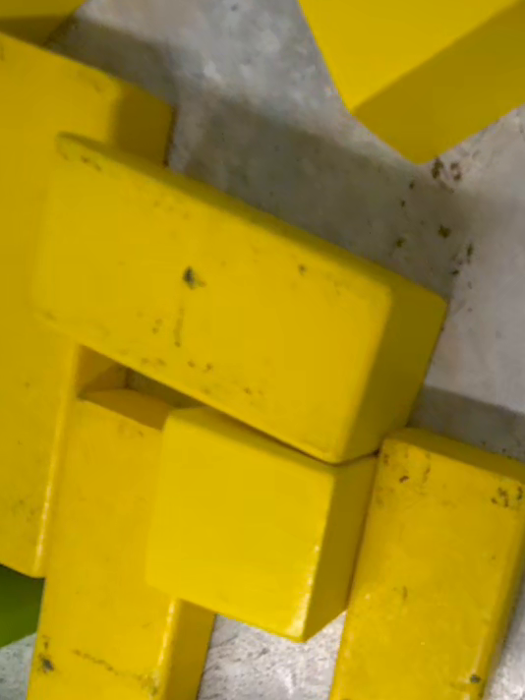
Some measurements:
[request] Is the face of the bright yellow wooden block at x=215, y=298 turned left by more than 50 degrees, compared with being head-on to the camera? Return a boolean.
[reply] False
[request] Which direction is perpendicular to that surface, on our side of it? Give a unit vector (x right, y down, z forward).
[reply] (-0.49, -0.01, -0.87)
